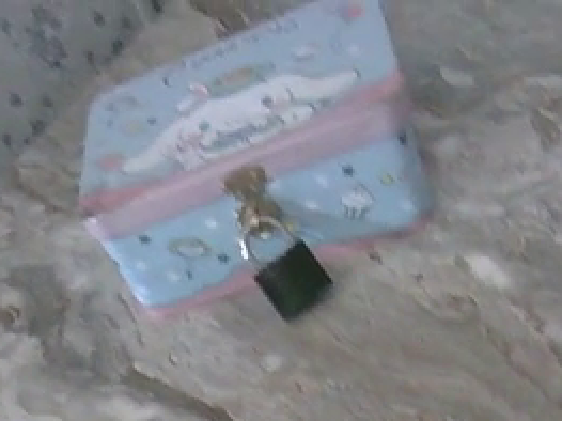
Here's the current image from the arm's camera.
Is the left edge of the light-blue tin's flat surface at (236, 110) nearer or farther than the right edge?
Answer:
Farther
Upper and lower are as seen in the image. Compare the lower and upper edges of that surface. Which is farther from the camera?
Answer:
Upper
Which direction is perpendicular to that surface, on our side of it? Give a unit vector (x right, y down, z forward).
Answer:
[-0.34, -0.76, -0.55]
